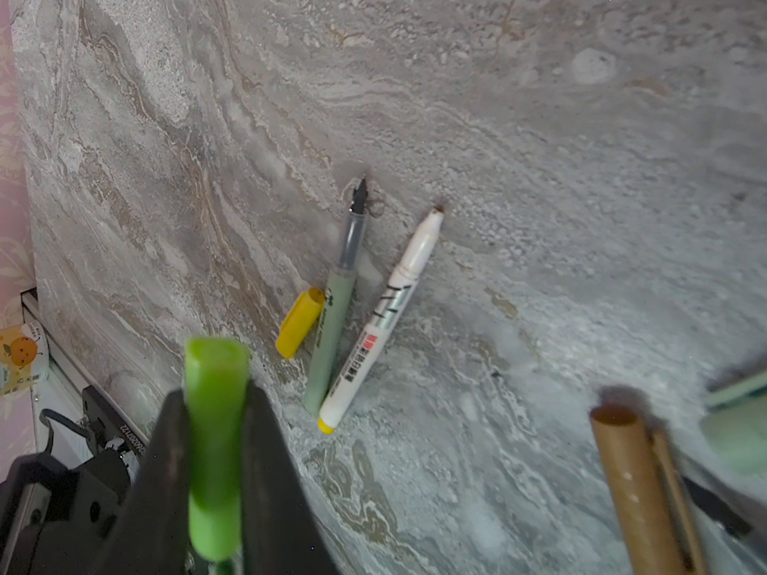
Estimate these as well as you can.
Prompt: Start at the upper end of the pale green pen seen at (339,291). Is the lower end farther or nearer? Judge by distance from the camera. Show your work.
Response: Ends: lower (310,414); upper (365,179)
Axis, upper to lower (right, down, forward): (-0.26, 0.82, 0.50)
Result: Farther

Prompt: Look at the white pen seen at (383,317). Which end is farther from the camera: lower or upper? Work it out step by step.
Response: Ends: lower (322,432); upper (442,208)
Axis, upper to lower (right, down, forward): (-0.41, 0.73, 0.55)
Result: The lower end

